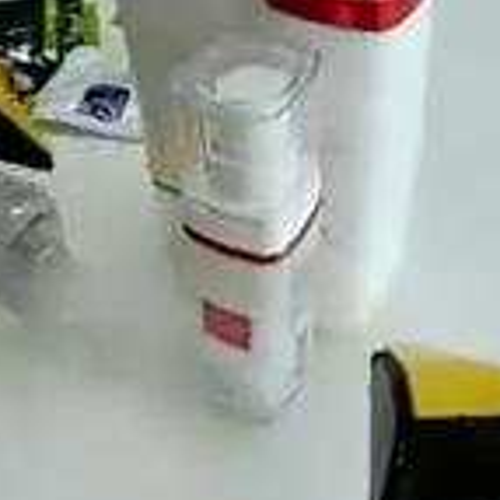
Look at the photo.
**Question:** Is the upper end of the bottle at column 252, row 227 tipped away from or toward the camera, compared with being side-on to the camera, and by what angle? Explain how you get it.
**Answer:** Ends: upper column 238, row 35; lower column 256, row 418
Axis, lower to upper (right, down, forward): (-0.05, -0.75, -0.66)
Result: 43° toward

